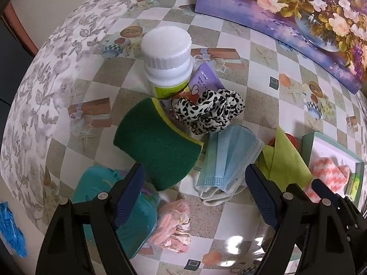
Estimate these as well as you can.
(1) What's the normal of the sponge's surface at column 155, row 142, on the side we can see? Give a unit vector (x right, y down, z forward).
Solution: (-0.04, 0.01, -1.00)
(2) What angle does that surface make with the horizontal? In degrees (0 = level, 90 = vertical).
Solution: 11 degrees
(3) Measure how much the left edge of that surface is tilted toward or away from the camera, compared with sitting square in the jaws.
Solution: 1 degree toward the camera
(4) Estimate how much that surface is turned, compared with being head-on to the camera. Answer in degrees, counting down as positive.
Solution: 2
